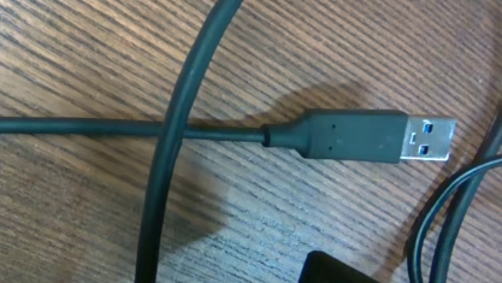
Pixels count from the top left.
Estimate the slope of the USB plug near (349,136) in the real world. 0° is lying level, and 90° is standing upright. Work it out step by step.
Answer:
Ends: left (263,133); right (454,140)
Axis, right to left (right, down, forward): [-0.98, -0.03, -0.20]
Up: [0.51, 0.16, -0.85]
Result: 20 degrees
